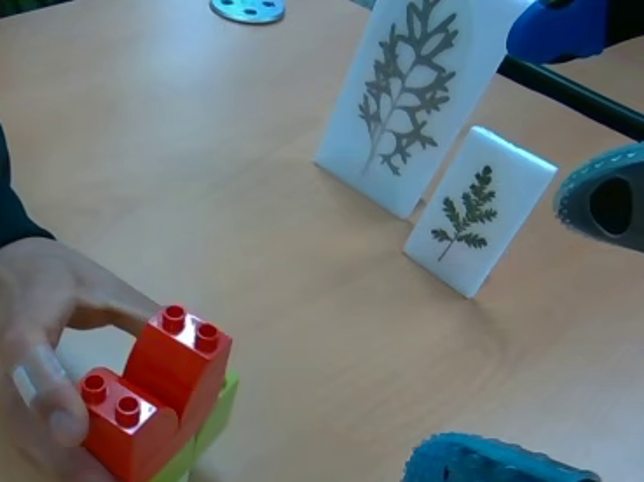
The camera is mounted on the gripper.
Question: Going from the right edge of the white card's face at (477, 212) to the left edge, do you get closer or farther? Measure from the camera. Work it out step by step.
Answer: Normal (right, down, forward): x=-0.59, y=0.33, z=-0.74
Result: farther

